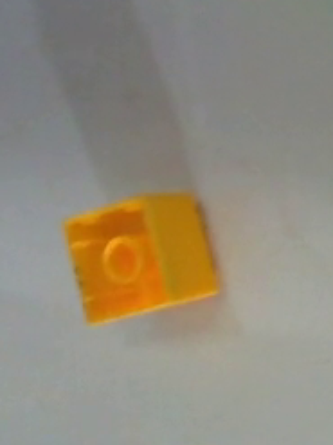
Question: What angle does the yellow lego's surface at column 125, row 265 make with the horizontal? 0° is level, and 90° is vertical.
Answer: 5 degrees.

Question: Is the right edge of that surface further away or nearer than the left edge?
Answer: Nearer.

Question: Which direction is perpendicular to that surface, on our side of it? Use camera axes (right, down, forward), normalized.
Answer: x=-0.66, y=-0.02, z=-0.75

